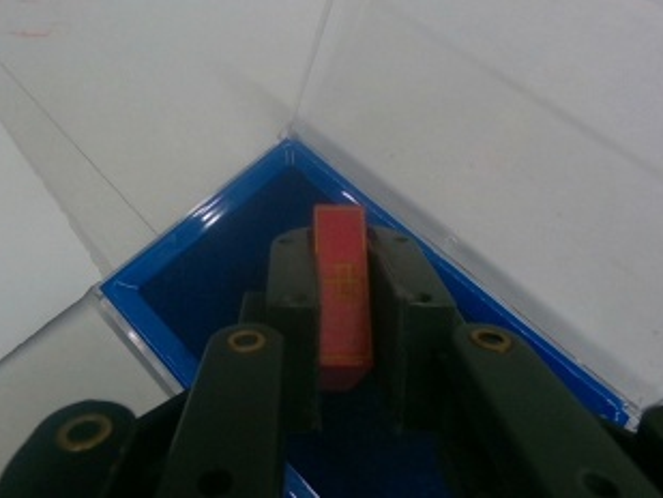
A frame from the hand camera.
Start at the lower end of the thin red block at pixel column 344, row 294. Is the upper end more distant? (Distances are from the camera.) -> yes
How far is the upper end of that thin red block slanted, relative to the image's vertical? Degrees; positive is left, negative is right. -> 5
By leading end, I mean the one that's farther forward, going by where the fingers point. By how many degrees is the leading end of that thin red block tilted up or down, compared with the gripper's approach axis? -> up by 48°
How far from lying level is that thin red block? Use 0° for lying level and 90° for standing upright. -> 3°
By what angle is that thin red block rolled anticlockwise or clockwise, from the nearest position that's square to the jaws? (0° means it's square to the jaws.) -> anticlockwise by 3°
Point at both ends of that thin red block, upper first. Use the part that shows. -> column 336, row 203 and column 351, row 389
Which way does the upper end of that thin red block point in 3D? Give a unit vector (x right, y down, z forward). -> [-0.07, -0.92, 0.39]
